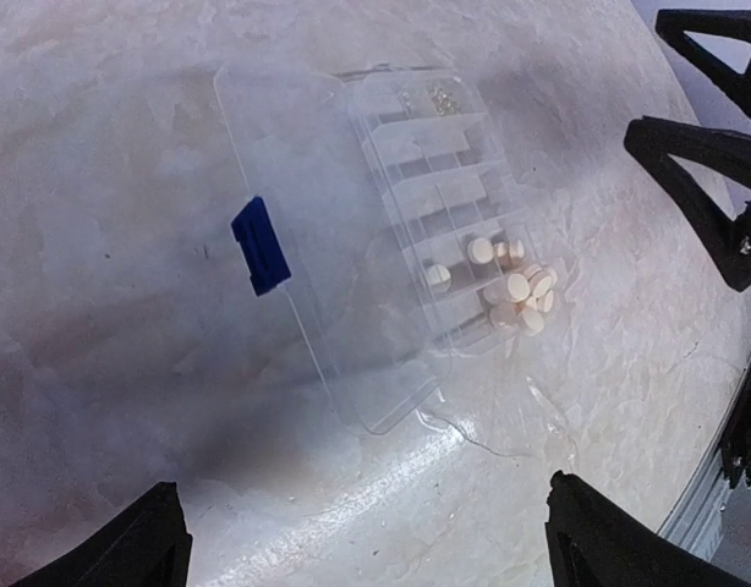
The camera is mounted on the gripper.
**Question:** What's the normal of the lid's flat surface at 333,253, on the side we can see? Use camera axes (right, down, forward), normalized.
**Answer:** (0.41, -0.15, -0.90)

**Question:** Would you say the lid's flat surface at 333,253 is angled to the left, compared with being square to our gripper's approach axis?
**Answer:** no

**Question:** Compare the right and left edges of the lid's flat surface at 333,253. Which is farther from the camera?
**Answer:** right

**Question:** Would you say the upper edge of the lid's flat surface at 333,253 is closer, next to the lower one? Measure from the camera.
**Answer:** no

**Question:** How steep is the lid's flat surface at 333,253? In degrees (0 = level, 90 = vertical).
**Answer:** 0°

